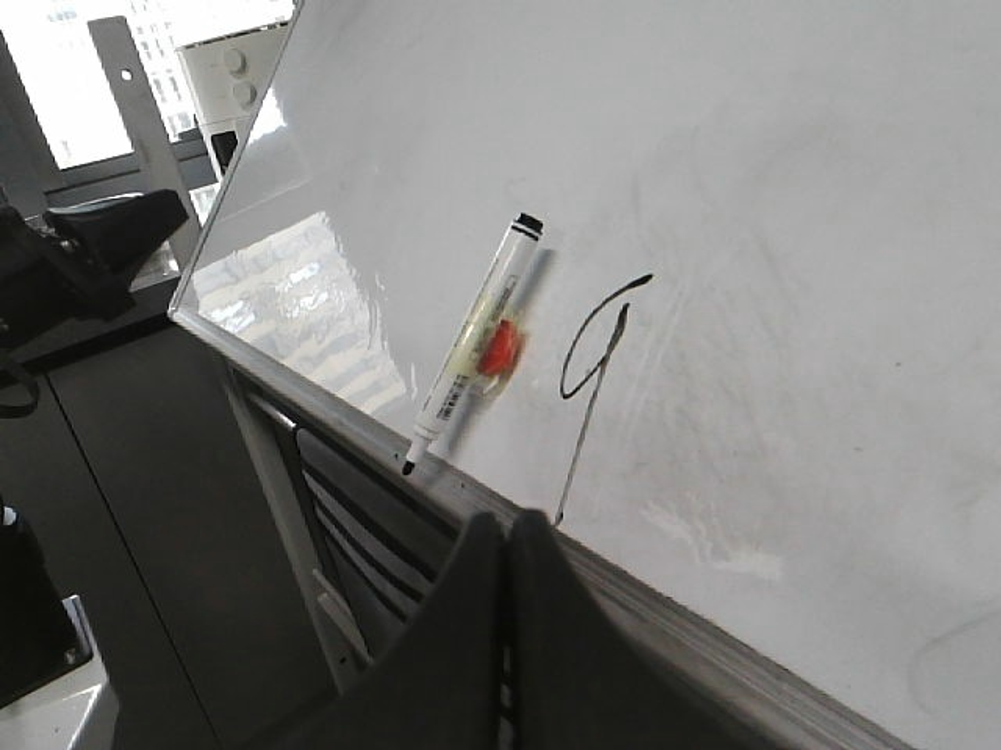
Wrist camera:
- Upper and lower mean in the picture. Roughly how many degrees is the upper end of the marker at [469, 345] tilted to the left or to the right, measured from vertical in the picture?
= right by 26 degrees
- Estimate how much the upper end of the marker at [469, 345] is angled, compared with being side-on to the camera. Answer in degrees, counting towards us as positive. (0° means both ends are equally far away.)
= 6
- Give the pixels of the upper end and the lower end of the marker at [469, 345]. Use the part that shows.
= [531, 216] and [406, 475]
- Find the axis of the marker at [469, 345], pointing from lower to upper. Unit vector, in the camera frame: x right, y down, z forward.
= (0.44, -0.89, -0.12)
